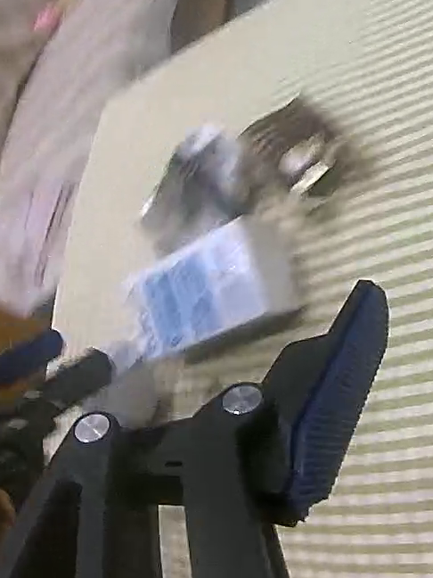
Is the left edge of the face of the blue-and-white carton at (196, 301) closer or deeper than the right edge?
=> Deeper.
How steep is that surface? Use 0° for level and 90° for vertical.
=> 22 deg.
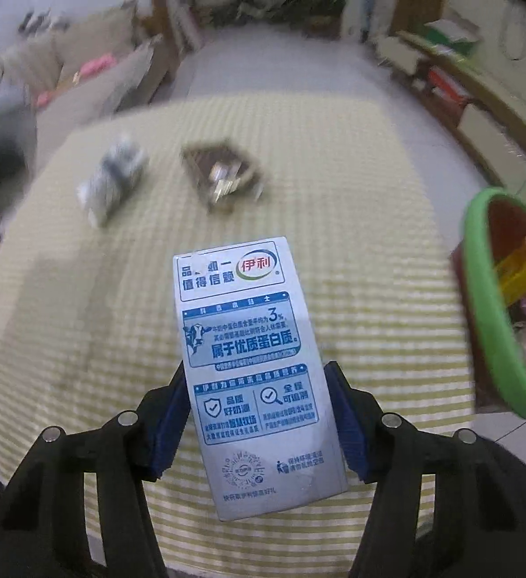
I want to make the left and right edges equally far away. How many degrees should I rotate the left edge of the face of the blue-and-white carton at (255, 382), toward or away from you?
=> Turn it 3 deg away from me.
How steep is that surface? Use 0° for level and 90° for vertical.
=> 7 deg.
